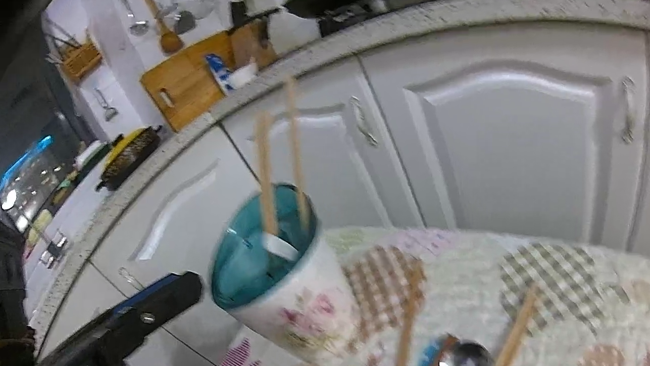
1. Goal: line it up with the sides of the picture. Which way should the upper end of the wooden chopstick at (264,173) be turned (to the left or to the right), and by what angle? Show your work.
Ends: upper (260,111); lower (272,236)
Result: turn it to the right by 5°
